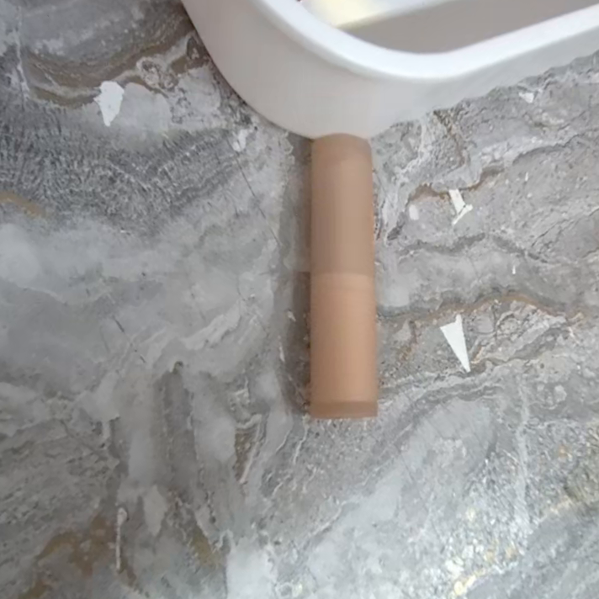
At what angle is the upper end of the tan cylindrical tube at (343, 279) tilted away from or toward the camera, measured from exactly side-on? away from the camera by 13 degrees
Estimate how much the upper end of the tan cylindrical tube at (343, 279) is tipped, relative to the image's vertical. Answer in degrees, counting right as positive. -1
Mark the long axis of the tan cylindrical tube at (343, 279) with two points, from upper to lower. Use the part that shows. (340, 135) and (346, 418)
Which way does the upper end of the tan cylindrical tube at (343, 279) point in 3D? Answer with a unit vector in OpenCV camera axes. x=-0.01, y=-0.98, z=0.19
